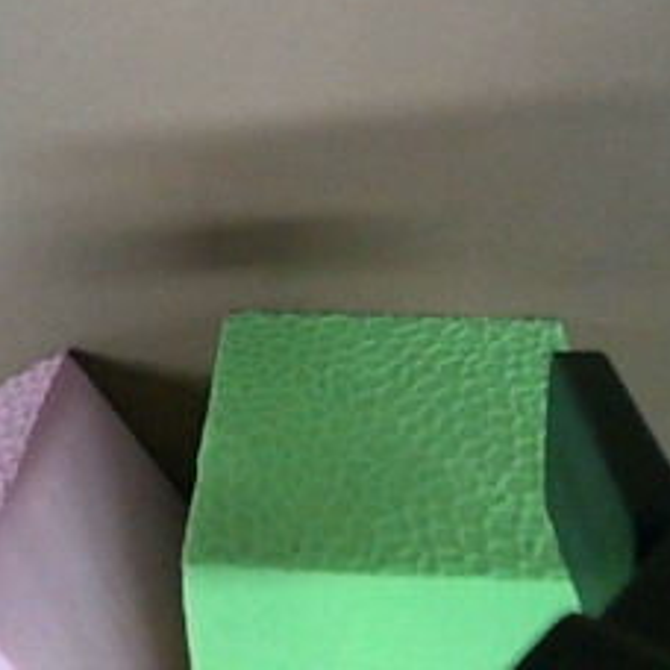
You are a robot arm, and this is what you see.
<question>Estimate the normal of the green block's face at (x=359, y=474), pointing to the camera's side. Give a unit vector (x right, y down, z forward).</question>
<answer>(-0.05, -0.83, -0.56)</answer>
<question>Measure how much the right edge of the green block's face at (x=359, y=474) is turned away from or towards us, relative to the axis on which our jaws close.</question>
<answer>towards by 3 degrees</answer>
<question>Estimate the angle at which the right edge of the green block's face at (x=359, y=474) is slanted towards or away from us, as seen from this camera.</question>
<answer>towards by 3 degrees</answer>
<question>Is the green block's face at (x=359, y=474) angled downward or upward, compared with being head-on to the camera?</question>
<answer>up</answer>
